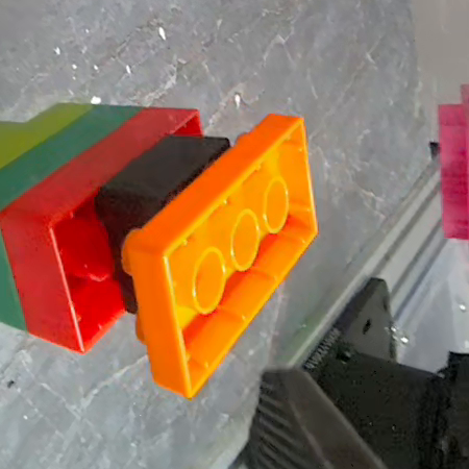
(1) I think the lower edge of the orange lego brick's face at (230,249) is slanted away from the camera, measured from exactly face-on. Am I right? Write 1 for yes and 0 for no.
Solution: 1
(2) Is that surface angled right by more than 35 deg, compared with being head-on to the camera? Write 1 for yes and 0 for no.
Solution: 1
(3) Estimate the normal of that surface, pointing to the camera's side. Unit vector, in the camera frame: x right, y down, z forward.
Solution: (0.85, 0.17, -0.50)
